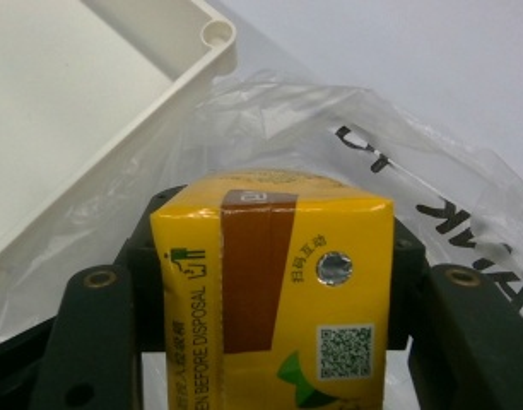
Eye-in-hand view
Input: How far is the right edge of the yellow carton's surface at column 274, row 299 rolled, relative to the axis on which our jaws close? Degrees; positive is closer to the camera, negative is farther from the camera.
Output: 1
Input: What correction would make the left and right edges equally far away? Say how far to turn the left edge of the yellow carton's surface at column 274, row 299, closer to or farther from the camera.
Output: turn it farther from the camera by 5°
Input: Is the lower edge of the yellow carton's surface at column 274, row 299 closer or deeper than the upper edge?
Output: deeper
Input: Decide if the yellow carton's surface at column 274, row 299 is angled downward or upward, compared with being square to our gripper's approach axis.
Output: upward
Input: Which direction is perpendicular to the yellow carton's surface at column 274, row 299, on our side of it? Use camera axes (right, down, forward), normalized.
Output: [0.05, 0.17, -0.98]
